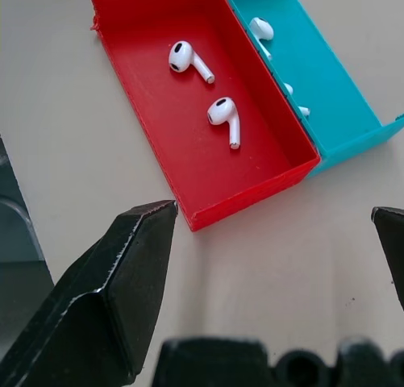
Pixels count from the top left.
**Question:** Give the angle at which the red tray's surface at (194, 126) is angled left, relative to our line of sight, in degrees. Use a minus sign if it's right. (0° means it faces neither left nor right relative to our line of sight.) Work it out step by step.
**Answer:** Normal (right, down, forward): x=0.05, y=-0.34, z=-0.94
Result: -2

